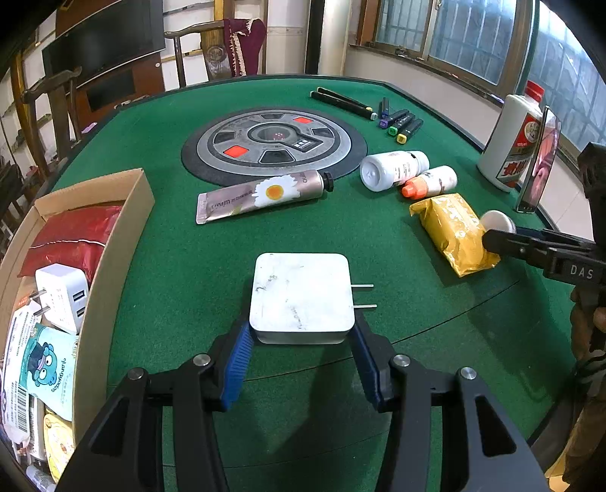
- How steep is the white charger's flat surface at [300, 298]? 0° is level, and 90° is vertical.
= 3 deg
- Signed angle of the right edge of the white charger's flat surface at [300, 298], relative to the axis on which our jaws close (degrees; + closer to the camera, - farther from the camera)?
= 0
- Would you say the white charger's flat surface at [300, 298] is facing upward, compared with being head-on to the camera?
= yes
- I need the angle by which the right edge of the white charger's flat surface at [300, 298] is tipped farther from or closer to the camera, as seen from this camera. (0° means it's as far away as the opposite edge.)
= 0 deg
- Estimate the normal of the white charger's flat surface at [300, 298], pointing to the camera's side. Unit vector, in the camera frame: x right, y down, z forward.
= x=0.01, y=-0.62, z=-0.78
